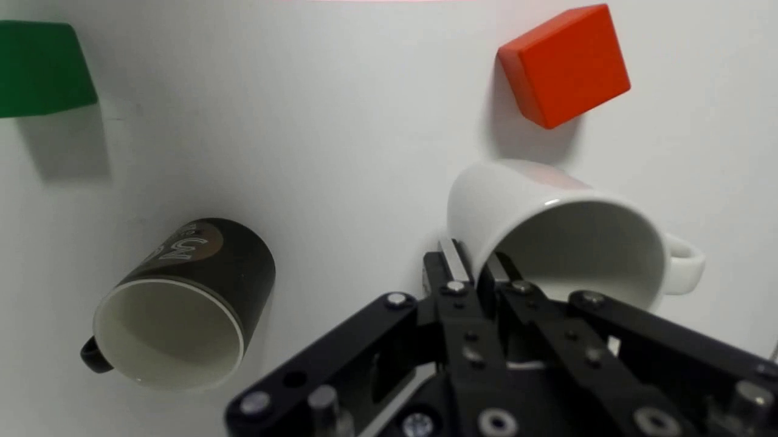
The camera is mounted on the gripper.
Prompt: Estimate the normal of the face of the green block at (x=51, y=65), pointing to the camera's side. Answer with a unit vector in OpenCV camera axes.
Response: x=1.00, y=-0.05, z=-0.03

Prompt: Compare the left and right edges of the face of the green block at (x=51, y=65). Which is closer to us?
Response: Left.

